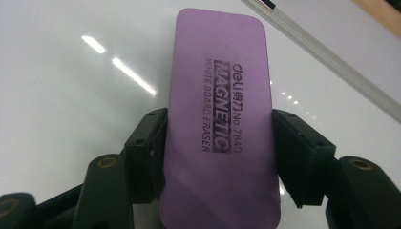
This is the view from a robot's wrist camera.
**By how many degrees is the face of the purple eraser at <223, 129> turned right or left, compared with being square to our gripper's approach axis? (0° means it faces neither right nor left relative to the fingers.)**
right by 4°

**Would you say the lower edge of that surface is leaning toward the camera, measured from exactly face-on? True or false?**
true

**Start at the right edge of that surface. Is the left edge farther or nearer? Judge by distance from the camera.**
nearer

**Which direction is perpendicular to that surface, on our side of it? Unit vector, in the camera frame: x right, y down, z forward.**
[0.08, -0.26, -0.96]

